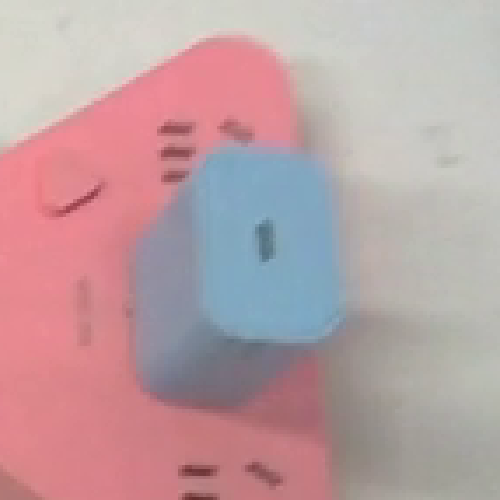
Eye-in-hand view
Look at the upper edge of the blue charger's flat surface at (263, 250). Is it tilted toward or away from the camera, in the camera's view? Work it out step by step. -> Normal (right, down, forward): x=0.30, y=-0.39, z=-0.87
Result: Away
